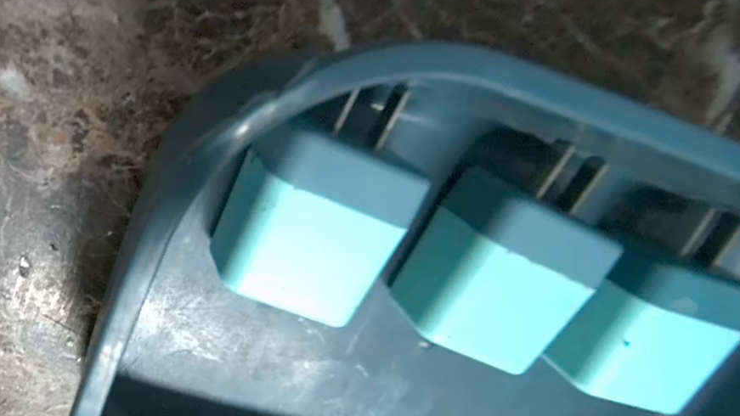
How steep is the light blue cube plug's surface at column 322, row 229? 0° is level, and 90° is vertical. 3°
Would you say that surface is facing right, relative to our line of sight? Yep
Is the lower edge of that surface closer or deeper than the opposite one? Deeper
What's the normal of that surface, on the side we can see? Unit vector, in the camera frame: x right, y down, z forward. x=0.40, y=0.34, z=-0.85
